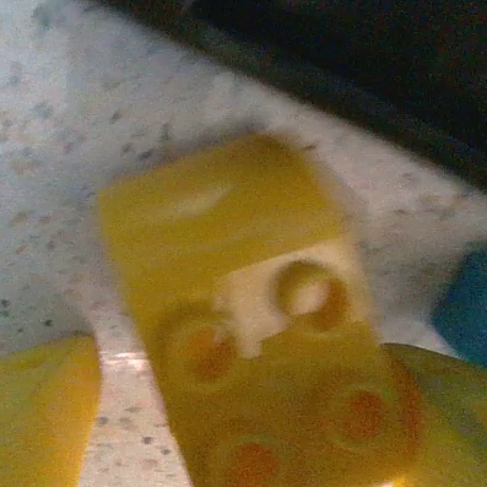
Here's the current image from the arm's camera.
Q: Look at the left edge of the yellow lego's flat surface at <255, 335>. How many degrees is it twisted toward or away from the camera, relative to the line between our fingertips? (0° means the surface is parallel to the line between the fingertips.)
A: toward by 6°
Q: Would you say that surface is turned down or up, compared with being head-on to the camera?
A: down
